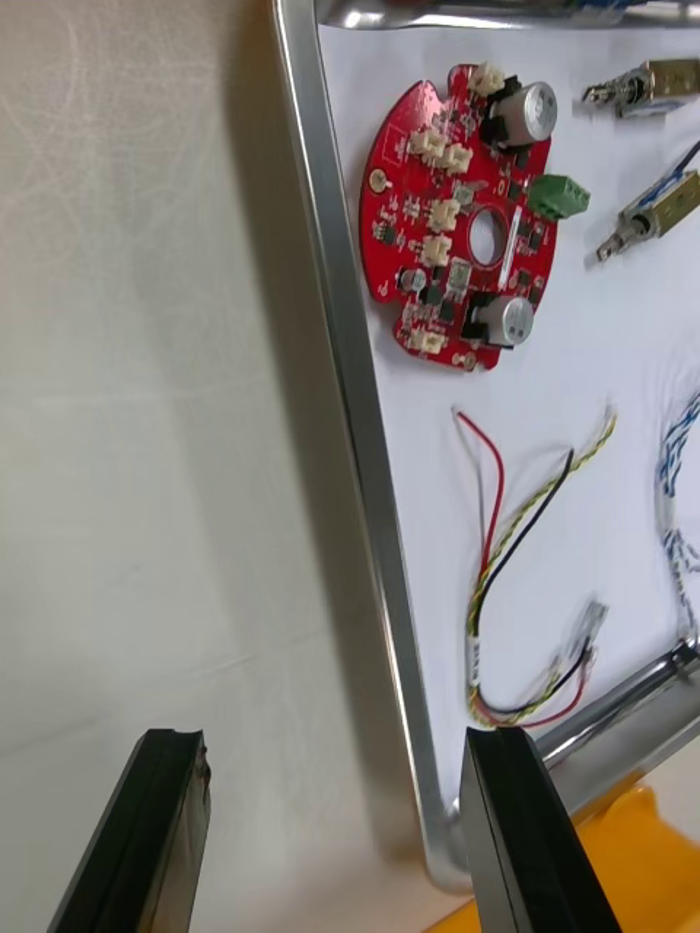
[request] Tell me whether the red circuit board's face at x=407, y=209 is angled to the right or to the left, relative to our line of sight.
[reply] To the right.
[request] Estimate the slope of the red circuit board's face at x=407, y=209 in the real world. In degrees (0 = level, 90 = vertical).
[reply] 2 degrees.
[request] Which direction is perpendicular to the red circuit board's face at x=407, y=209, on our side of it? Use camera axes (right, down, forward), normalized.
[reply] (0.47, 0.25, -0.85)
